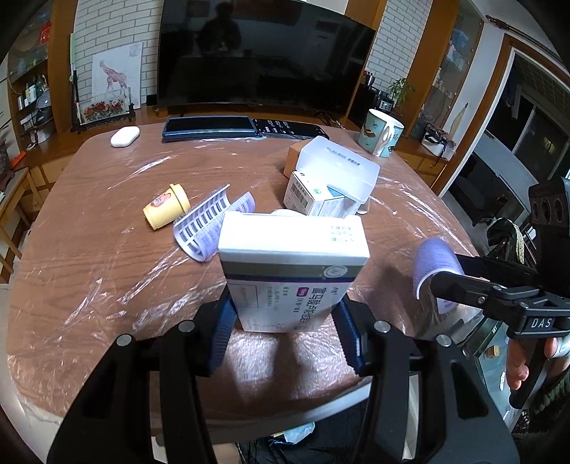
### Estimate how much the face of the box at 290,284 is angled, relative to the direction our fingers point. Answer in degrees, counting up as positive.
-34

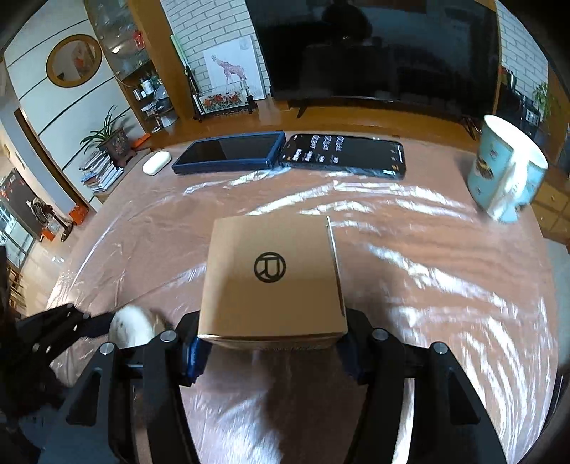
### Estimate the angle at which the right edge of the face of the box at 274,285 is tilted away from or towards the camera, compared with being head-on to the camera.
5° towards the camera.

